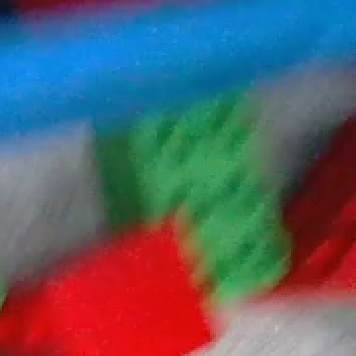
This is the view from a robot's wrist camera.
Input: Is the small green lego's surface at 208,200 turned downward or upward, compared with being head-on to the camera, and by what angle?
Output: 13 degrees up
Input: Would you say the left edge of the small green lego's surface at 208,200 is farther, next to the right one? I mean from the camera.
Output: No
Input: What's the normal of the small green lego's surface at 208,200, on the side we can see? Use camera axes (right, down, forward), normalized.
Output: x=0.61, y=-0.19, z=-0.77
